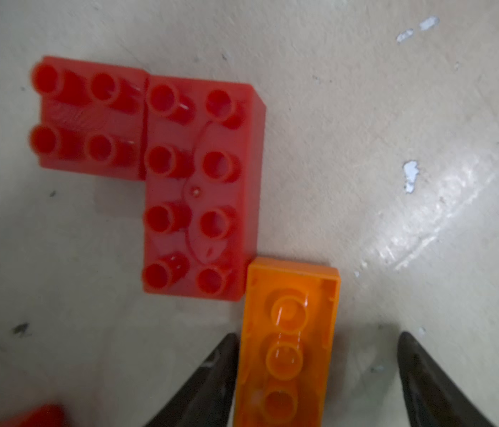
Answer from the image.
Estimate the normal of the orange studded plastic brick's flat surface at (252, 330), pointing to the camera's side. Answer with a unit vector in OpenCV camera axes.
(-0.28, 0.02, -0.96)
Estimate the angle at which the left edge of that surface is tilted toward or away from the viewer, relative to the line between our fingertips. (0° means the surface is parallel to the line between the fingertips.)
away by 1°
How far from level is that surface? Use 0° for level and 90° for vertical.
5°
